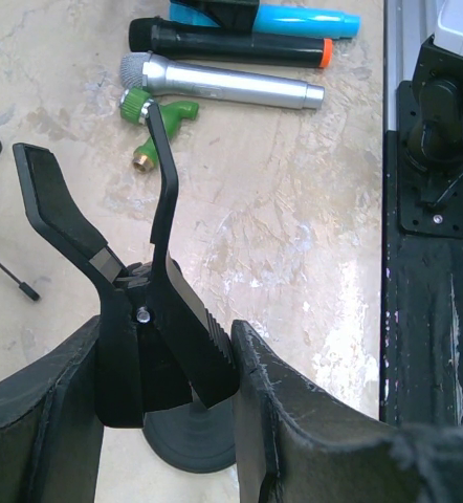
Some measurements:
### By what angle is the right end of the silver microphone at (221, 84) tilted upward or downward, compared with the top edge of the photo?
Down by 9°

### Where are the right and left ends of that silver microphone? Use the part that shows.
(322, 100) and (120, 69)

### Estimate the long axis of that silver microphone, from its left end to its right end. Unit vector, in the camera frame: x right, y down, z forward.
(0.99, 0.15, 0.08)

